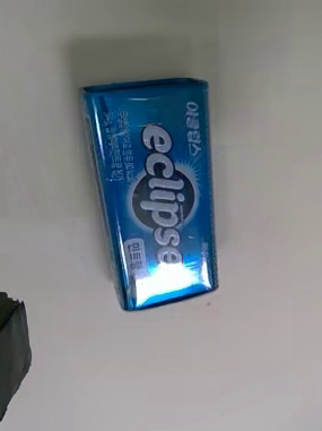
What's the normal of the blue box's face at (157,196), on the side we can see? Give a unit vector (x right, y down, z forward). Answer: [0.25, 0.35, -0.90]
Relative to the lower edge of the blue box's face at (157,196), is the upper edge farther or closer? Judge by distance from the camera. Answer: Closer.
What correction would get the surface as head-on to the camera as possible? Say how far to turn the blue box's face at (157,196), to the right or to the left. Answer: Turn it 15 deg left.
